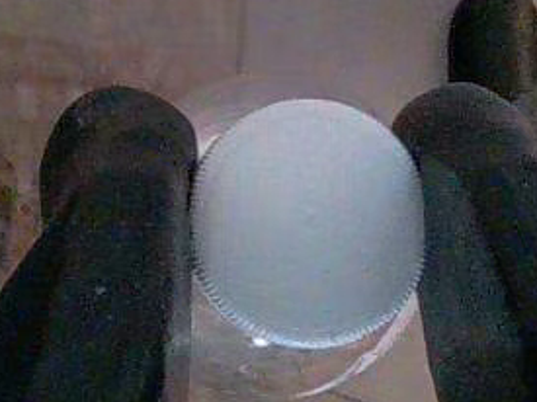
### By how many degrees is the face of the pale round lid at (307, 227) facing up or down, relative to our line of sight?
Up by 7 degrees

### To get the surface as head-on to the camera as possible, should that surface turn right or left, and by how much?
Turn it left by 5 degrees

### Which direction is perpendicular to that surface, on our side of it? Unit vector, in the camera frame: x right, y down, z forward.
[0.04, -0.16, -0.99]

